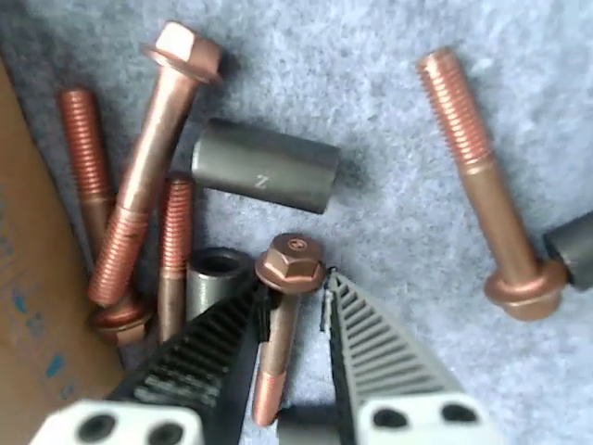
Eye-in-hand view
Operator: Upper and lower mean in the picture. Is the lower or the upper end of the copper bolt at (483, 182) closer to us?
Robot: Upper
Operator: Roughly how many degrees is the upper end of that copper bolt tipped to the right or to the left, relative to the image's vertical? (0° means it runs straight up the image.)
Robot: Left by 21°
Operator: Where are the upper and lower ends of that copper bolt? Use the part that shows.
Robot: (433, 51) and (536, 319)
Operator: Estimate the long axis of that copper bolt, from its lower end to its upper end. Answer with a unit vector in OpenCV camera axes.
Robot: x=-0.46, y=-0.85, z=-0.27
